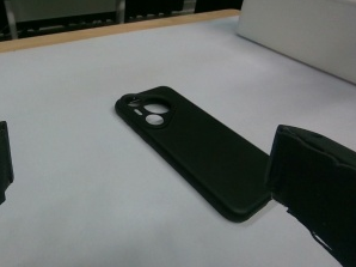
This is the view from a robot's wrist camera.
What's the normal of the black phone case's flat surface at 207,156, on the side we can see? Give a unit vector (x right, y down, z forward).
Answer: [0.19, -0.74, -0.64]
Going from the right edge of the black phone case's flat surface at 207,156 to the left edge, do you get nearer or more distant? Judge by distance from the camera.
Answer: nearer
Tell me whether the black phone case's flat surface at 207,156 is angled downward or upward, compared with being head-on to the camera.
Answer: up
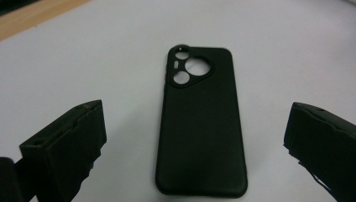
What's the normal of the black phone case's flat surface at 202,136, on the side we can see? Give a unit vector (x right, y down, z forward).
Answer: [0.00, -0.49, -0.87]
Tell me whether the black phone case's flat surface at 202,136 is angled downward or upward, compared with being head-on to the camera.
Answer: up
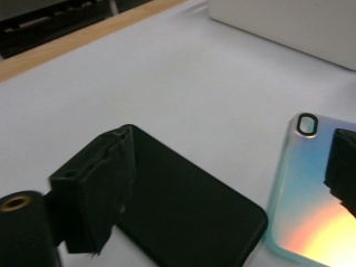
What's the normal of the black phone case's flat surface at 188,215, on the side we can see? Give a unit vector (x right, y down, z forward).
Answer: [-0.11, -0.64, -0.76]
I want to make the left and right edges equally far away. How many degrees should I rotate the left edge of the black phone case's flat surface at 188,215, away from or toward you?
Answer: turn it toward me by 5°
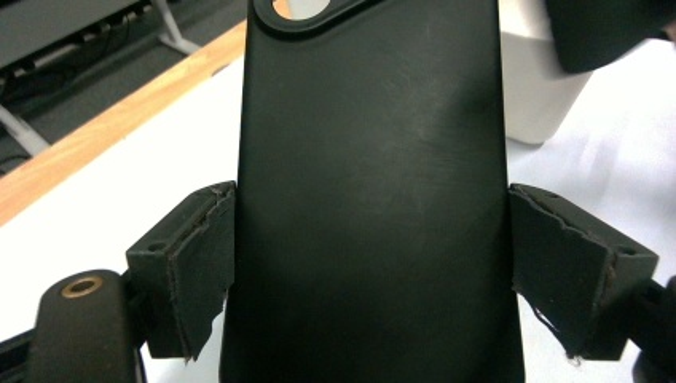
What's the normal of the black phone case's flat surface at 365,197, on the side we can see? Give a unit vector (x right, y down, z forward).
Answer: [-0.01, -0.14, -0.99]
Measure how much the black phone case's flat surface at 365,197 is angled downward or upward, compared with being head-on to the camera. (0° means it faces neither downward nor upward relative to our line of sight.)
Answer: up by 7°
